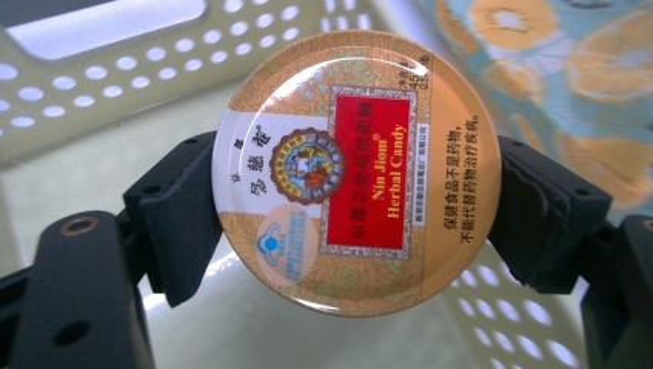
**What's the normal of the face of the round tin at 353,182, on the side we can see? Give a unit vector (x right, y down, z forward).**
x=0.00, y=-0.08, z=-1.00

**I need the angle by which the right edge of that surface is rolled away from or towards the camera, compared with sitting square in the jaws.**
0 degrees

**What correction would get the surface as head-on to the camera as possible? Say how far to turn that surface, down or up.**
turn it 5 degrees down

